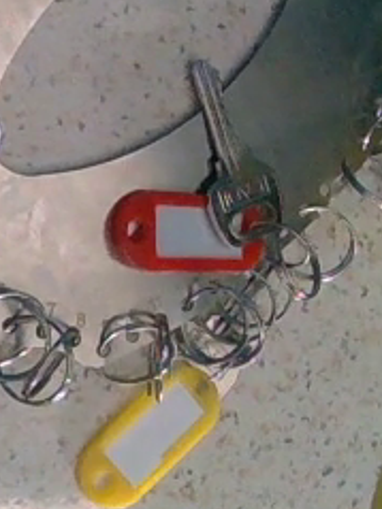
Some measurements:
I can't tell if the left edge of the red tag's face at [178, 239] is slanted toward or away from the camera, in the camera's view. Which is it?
toward

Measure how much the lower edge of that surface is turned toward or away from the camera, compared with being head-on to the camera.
5 degrees toward

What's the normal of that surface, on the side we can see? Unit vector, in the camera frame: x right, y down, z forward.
x=0.65, y=-0.06, z=-0.76

